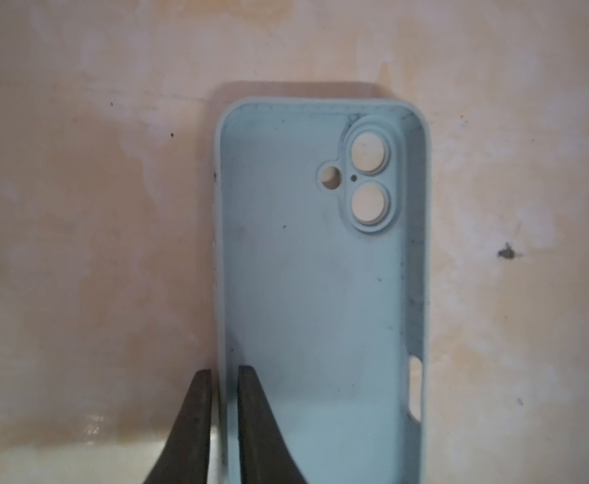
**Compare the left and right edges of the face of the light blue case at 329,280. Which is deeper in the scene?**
the right edge

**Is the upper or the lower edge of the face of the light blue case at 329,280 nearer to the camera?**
the upper edge

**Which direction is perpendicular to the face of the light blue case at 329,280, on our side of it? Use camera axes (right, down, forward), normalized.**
x=0.36, y=0.07, z=-0.93

